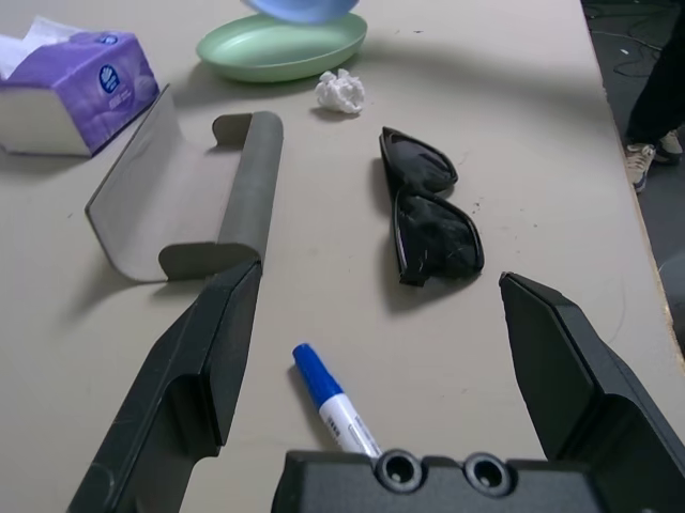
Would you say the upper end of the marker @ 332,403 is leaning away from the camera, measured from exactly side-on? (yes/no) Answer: yes
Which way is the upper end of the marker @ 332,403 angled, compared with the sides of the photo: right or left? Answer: left
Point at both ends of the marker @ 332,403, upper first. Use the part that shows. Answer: 297,346 and 370,463
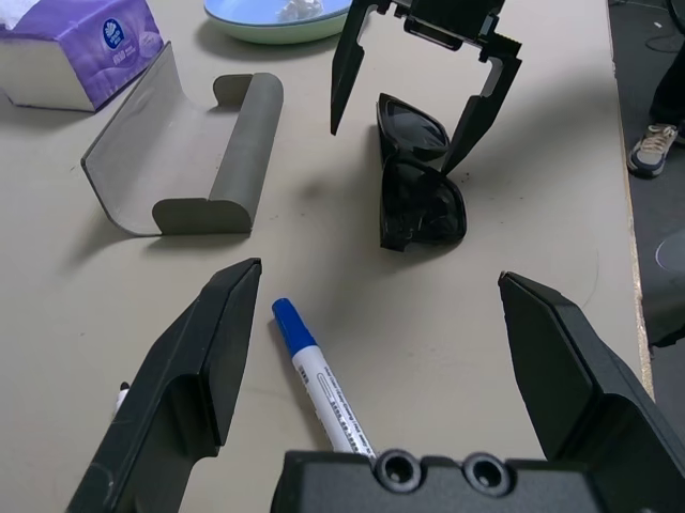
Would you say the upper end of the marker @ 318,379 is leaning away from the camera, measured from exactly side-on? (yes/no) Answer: yes
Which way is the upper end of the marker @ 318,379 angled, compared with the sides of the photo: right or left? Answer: left
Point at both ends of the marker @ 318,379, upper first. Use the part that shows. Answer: 277,300 and 362,465
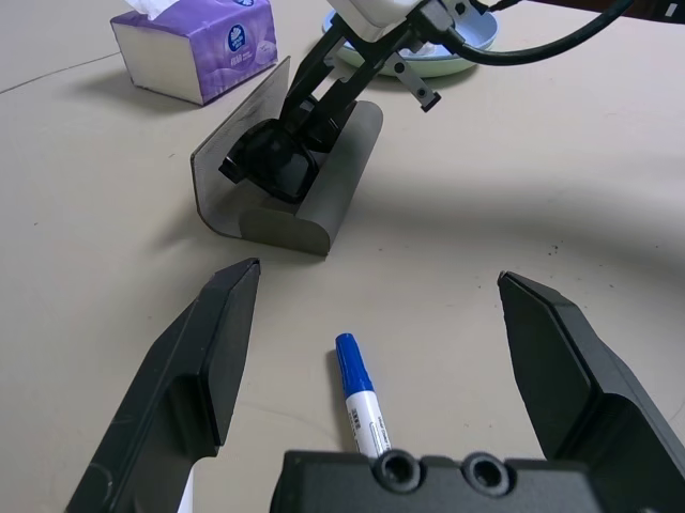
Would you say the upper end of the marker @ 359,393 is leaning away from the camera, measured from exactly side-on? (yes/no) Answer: yes
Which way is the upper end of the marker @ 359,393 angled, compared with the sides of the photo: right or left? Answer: left
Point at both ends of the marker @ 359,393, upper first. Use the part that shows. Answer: 343,334 and 376,457
